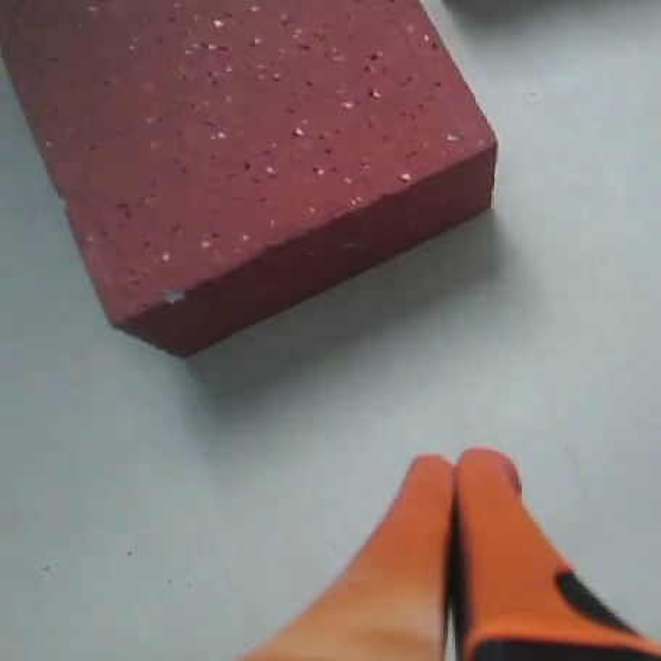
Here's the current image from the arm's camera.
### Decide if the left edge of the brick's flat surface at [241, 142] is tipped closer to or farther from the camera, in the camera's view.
Farther from the camera.

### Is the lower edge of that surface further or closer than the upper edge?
Closer.

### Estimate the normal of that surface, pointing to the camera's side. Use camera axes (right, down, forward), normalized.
(-0.18, -0.20, -0.96)

